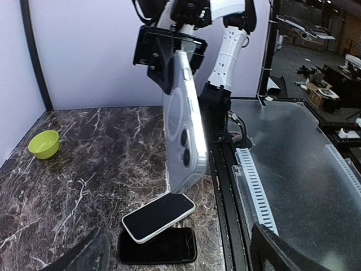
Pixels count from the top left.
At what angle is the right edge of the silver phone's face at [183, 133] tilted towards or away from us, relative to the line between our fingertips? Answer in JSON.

{"direction": "towards", "degrees": 68}

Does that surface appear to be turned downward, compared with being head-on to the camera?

No

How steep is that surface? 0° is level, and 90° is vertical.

72 degrees

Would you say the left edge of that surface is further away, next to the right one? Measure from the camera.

Yes

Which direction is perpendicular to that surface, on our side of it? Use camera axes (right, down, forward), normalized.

x=-0.93, y=-0.12, z=-0.35

